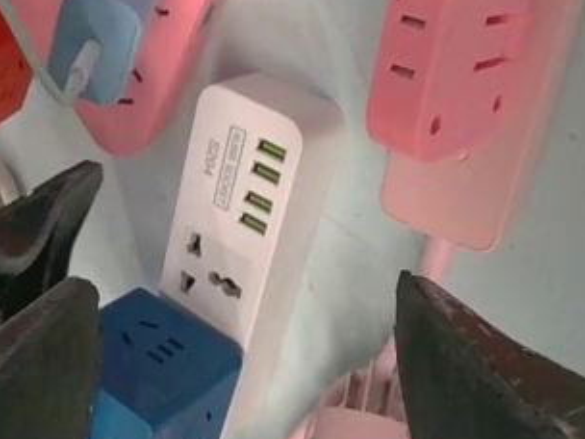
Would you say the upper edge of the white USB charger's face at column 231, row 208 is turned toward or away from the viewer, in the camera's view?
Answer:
toward the viewer
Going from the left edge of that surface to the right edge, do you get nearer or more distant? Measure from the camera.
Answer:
nearer
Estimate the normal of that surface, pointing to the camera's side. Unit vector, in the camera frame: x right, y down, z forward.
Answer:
x=-0.51, y=0.29, z=-0.81
